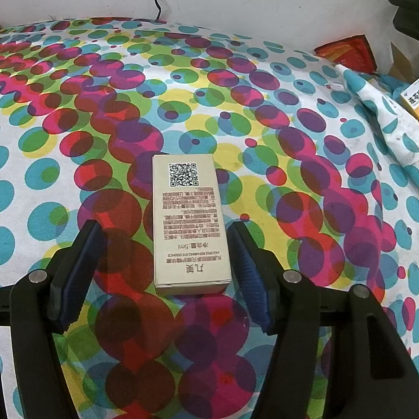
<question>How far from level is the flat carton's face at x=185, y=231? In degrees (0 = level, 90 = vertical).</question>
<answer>3 deg</answer>
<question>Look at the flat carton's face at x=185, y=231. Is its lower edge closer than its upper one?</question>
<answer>Yes</answer>
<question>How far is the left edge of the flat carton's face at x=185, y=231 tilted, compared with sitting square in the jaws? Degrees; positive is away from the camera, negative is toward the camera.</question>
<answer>1</answer>
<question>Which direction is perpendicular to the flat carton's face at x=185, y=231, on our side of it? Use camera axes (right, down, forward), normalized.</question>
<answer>x=0.13, y=-0.42, z=-0.90</answer>
